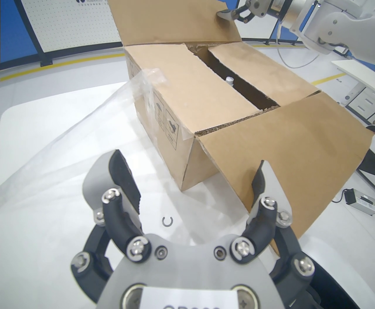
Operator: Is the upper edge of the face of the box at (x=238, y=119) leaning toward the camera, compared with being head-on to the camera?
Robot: no
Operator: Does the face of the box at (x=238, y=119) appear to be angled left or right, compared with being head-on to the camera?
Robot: right
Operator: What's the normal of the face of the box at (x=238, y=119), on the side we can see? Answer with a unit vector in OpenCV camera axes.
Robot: x=0.15, y=-0.57, z=-0.81
